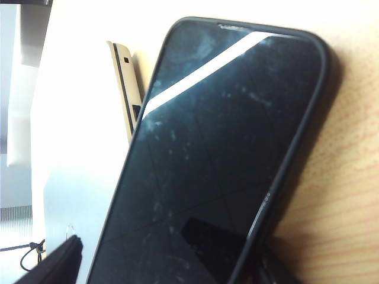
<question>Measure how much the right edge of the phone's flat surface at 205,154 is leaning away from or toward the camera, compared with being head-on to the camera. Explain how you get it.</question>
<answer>Normal (right, down, forward): (-0.70, -0.09, -0.71)
Result: Toward by 41 deg</answer>
